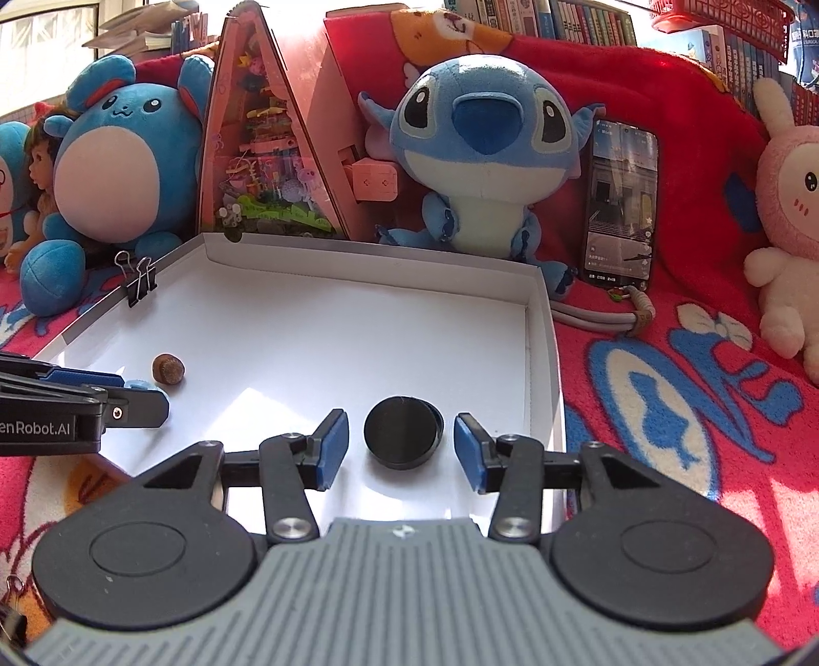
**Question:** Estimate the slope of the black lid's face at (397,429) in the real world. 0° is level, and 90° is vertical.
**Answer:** 43°

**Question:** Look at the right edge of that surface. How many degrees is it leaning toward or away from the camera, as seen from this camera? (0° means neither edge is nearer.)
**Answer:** 7° toward

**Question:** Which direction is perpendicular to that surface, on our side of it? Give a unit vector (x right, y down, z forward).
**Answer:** x=-0.09, y=-0.17, z=-0.98

